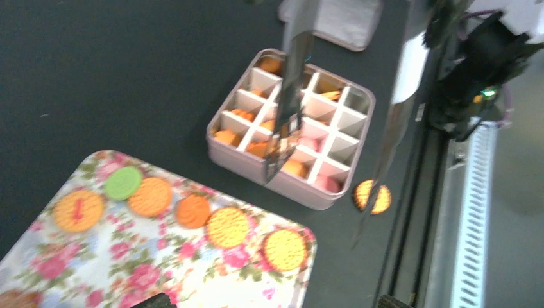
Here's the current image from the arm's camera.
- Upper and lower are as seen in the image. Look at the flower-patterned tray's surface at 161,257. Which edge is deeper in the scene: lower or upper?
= Upper
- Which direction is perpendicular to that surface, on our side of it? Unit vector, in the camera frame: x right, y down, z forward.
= (0.16, -0.47, -0.87)
